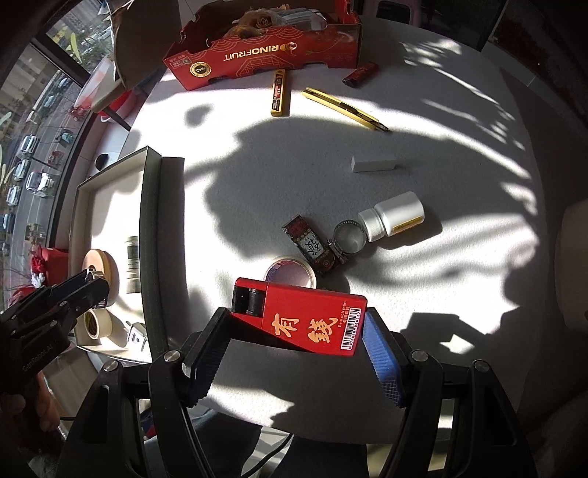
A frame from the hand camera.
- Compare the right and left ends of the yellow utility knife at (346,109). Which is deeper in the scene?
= left
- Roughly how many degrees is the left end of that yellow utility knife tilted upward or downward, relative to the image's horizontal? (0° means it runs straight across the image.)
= up by 27°
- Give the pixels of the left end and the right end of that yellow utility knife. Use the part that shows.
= (302,89) and (387,132)
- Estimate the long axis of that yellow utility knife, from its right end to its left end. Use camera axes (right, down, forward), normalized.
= x=-0.81, y=-0.56, z=0.16
